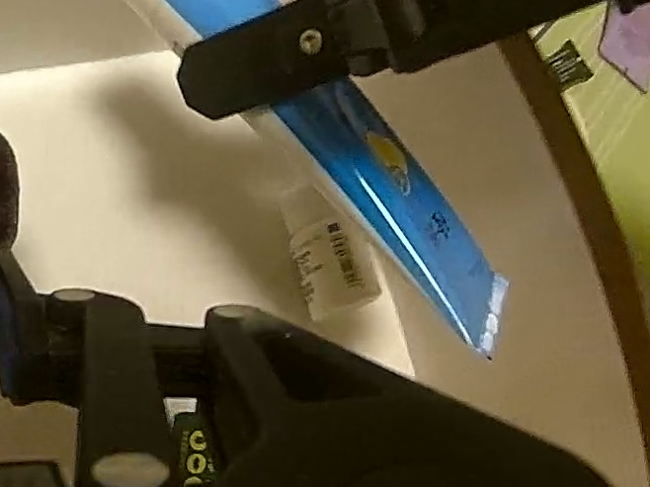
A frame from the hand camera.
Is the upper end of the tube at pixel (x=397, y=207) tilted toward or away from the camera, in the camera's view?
Toward
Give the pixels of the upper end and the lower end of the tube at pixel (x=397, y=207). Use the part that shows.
(x=277, y=77) and (x=507, y=342)
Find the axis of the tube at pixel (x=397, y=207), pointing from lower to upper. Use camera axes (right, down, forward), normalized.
(-0.62, -0.60, -0.50)
